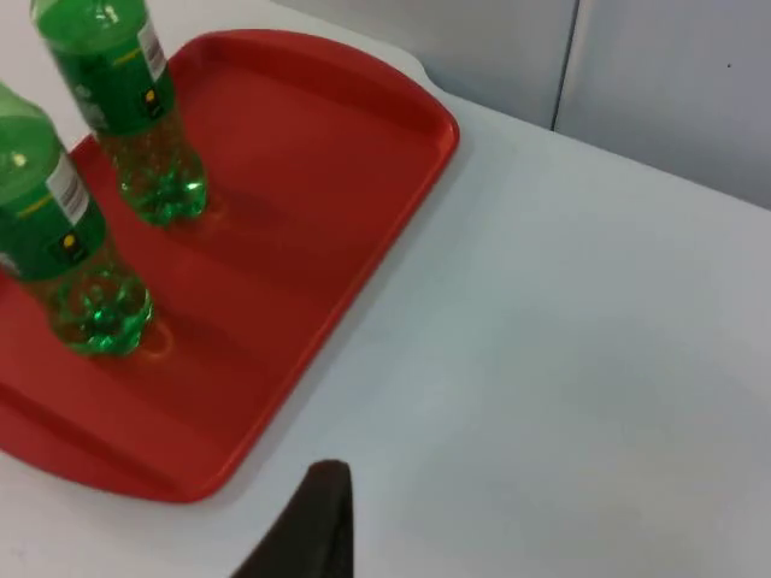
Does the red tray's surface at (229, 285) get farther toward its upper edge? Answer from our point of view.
Yep
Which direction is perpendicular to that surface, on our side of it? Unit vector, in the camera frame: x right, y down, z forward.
(-0.04, -0.57, -0.82)
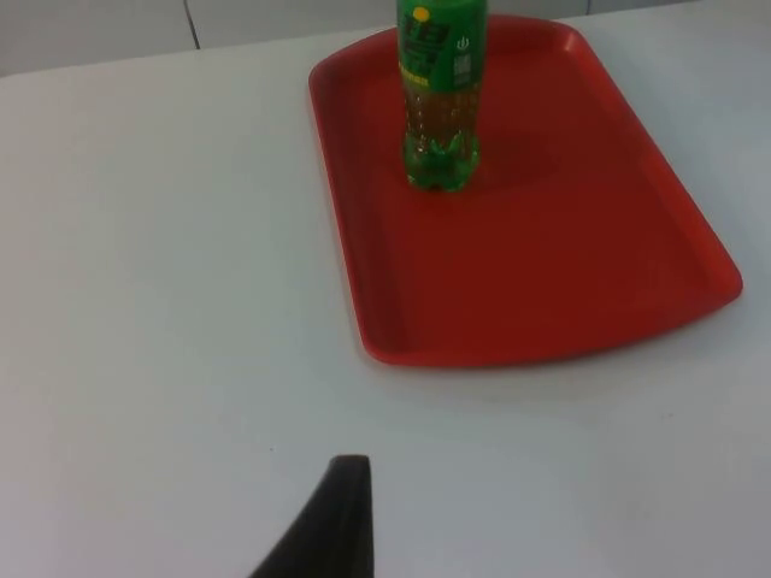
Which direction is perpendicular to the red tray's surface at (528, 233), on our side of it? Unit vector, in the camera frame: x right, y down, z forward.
(-0.05, -0.65, -0.76)
